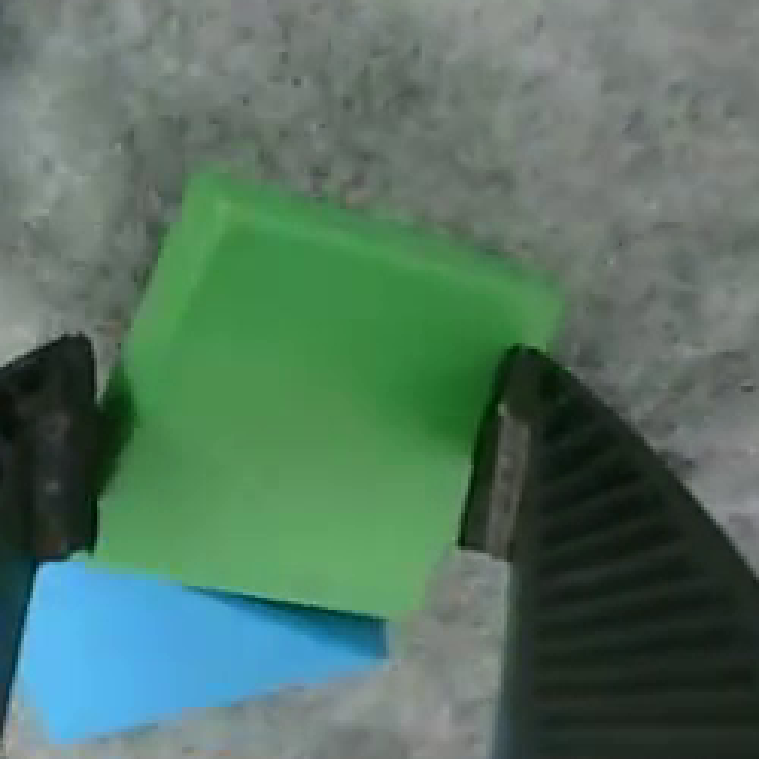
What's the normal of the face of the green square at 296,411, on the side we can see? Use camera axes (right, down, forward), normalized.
[0.19, 0.55, -0.81]

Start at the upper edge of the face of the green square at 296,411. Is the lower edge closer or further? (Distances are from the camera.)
further

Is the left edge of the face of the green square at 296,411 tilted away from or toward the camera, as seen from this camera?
toward

